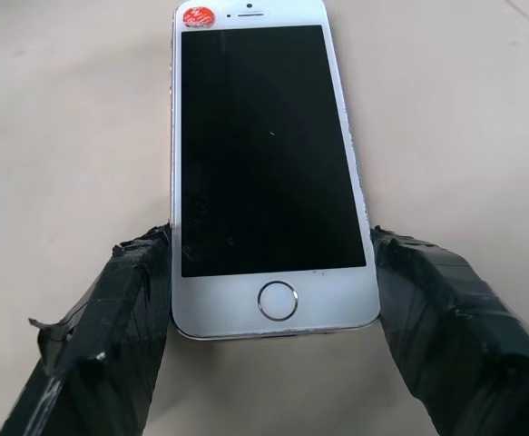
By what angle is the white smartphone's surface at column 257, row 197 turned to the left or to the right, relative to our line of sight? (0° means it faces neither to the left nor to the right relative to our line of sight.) right by 4 degrees
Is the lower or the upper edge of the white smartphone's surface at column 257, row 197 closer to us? lower
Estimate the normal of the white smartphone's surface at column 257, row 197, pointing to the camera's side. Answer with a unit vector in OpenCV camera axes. [0.08, -0.35, -0.93]
